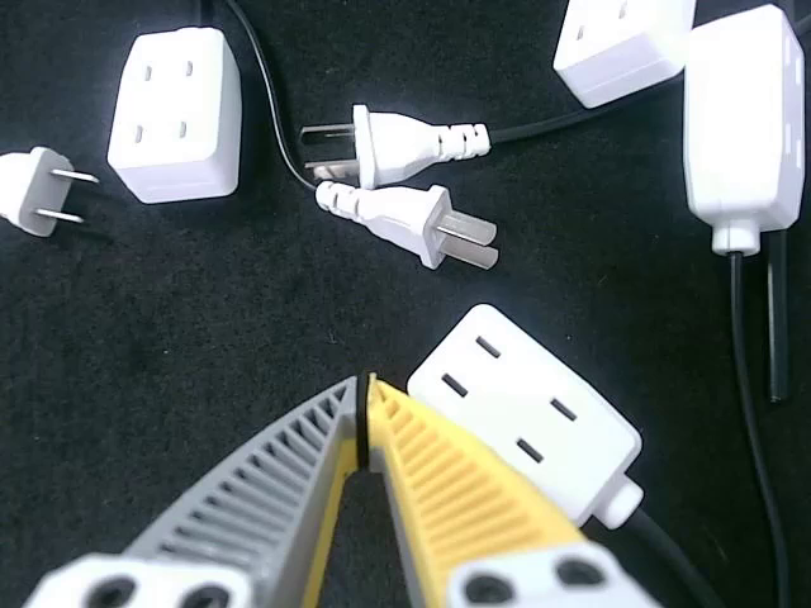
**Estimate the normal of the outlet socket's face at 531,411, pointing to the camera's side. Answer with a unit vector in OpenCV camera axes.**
x=-0.04, y=-0.24, z=-0.97

